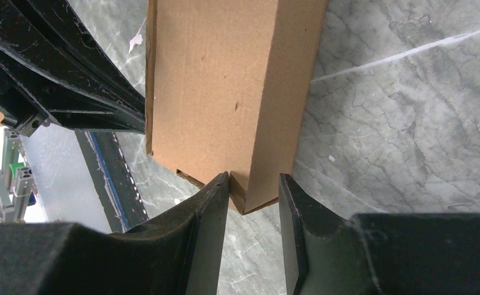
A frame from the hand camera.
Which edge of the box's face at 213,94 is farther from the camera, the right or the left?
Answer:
left
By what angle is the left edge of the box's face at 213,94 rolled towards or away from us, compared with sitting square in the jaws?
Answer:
away by 36°
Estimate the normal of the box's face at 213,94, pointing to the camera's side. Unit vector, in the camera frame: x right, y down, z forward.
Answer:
(-0.67, 0.16, -0.73)
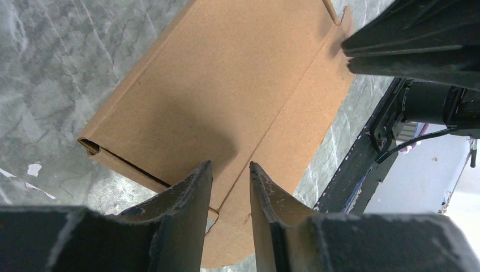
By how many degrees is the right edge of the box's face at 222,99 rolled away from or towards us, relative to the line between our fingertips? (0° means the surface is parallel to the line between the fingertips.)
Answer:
away by 34°
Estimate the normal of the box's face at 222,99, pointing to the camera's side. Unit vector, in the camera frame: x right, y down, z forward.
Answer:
(0.56, 0.15, -0.82)
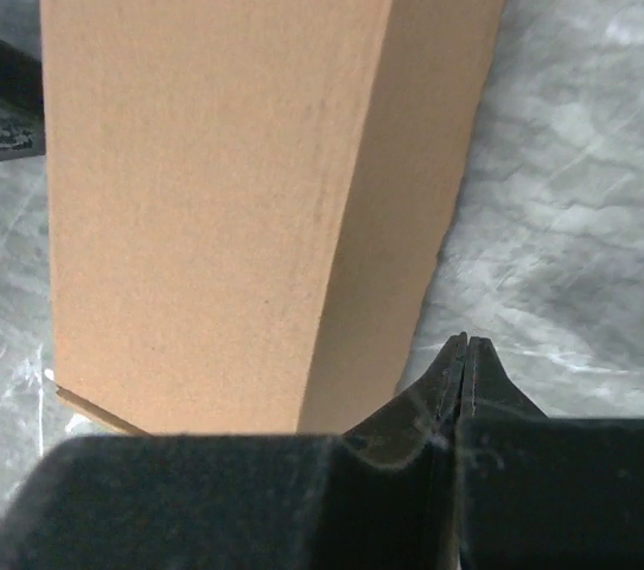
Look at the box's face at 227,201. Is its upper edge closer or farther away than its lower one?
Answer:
closer
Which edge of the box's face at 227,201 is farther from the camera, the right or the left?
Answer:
left
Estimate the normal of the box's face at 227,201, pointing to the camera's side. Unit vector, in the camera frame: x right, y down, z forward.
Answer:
(-0.51, 0.30, -0.81)
